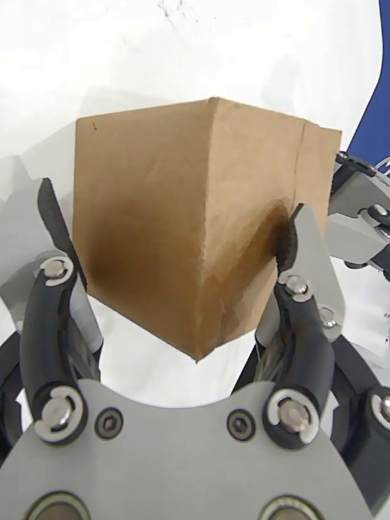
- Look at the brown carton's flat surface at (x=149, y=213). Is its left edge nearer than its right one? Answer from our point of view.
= No
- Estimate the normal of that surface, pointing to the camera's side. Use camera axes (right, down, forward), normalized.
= x=-0.62, y=0.19, z=-0.76
